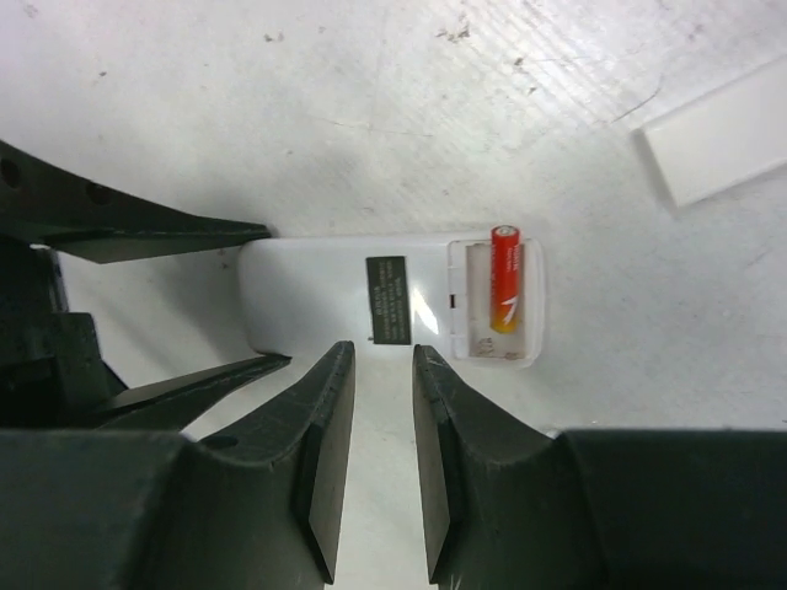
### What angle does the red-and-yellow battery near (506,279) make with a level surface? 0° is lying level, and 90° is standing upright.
10 degrees

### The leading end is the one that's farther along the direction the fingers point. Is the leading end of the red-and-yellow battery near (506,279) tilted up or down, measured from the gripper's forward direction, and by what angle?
Up by 65 degrees

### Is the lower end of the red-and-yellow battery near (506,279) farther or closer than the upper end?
Farther

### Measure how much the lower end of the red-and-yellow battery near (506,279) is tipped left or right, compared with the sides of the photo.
0 degrees

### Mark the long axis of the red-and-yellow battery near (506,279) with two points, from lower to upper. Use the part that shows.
(506,332) and (505,225)

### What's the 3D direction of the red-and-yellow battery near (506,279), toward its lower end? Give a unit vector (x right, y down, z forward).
(0.10, 0.91, 0.41)

